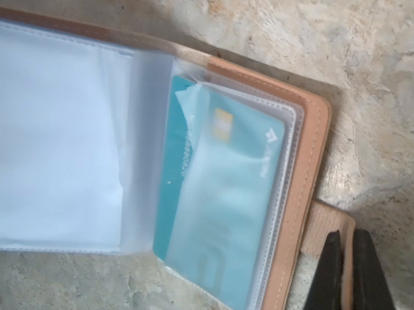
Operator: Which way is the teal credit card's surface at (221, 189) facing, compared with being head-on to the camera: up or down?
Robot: Down.
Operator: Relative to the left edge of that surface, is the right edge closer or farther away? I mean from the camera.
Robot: Closer.
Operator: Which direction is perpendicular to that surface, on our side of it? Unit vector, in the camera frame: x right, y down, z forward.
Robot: (-0.65, 0.31, -0.69)
